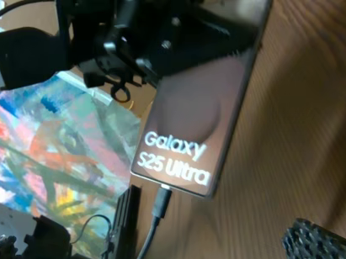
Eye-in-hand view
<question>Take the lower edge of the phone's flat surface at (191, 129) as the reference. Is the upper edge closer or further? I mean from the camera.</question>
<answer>further</answer>
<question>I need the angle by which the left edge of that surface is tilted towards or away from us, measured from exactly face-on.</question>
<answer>30° away from us</answer>
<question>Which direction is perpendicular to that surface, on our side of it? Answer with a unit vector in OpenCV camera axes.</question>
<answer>[-0.52, -0.31, -0.79]</answer>
